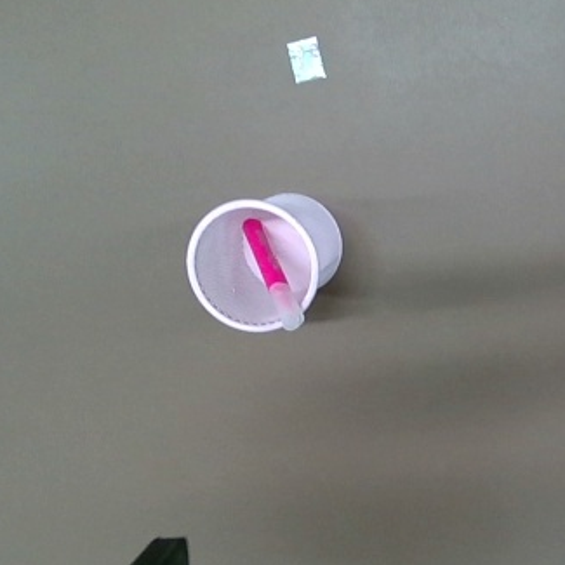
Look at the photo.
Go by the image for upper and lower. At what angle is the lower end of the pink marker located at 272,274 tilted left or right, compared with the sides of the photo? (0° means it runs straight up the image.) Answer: Right by 24 degrees.
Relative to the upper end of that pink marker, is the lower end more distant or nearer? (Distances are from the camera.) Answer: Nearer.
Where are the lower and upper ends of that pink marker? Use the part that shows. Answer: 296,328 and 248,219
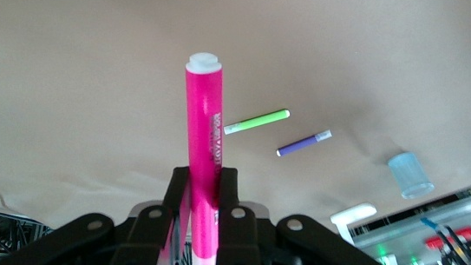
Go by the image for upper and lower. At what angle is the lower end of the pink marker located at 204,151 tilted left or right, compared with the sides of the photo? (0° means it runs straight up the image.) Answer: 0 degrees.
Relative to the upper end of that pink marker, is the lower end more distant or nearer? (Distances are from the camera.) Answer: More distant.
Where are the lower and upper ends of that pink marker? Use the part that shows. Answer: 204,264 and 205,53
